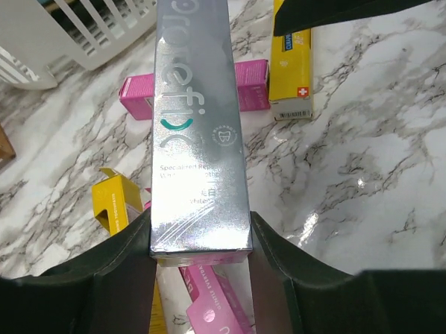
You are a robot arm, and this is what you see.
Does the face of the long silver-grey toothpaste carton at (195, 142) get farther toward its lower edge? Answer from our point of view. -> No.
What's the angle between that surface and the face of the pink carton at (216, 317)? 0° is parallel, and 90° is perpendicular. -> 20°.
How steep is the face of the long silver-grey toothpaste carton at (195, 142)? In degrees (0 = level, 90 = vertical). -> 19°.
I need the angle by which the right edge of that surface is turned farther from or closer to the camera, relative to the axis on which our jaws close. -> 4° farther.
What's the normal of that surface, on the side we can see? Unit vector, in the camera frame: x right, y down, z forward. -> [0.07, -0.44, -0.89]
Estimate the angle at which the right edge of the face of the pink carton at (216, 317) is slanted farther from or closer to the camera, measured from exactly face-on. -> 17° closer.
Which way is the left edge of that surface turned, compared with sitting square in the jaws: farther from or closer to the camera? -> Farther.
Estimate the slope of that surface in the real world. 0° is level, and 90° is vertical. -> 1°.
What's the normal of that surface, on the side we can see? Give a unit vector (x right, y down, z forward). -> [-0.28, -0.43, -0.86]
